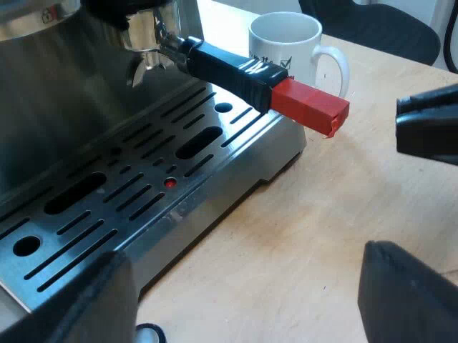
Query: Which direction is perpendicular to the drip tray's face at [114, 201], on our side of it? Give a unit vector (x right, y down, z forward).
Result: (-0.02, -0.74, -0.68)
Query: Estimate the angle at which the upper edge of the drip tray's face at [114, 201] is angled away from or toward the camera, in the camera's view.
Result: away by 45°
